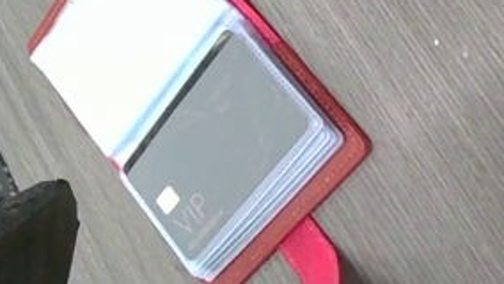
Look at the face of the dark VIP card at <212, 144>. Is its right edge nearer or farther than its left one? nearer
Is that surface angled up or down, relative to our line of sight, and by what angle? down by 8 degrees
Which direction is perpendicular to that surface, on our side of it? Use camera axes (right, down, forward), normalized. [-0.55, 0.10, -0.83]
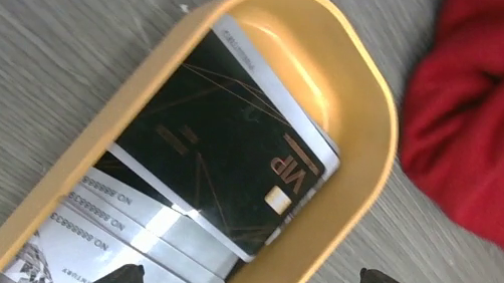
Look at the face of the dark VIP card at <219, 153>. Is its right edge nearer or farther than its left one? farther
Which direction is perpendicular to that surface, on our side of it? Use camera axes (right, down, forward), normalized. [0.43, 0.18, -0.88]
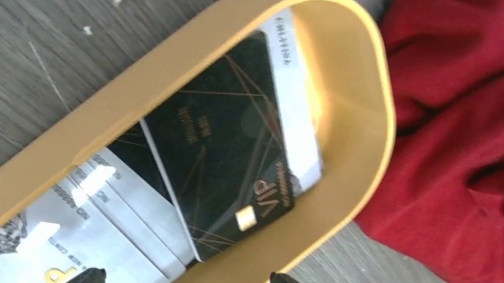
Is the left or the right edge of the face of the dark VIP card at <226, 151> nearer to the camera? left
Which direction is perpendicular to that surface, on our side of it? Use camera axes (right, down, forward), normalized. [0.44, 0.34, -0.83]
